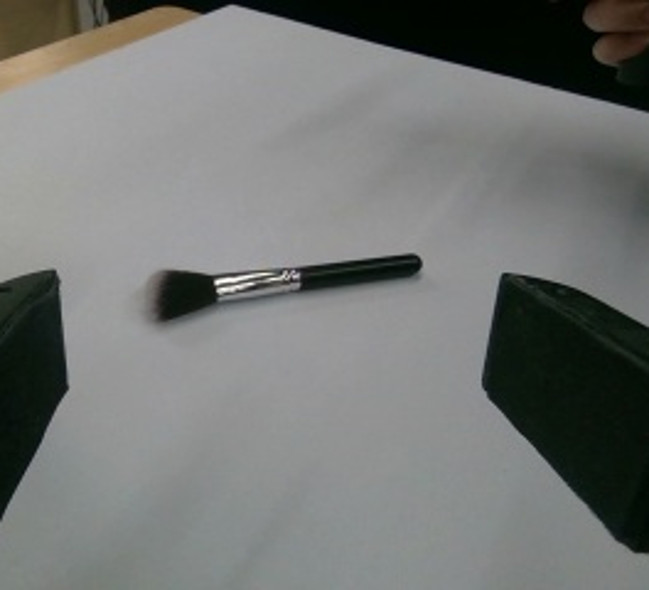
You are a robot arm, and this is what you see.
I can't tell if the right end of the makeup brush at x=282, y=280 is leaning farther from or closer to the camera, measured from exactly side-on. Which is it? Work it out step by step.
Ends: right x=421, y=264; left x=151, y=296
Axis, left to right (right, down, forward): x=0.91, y=-0.12, z=0.40
Result: Farther
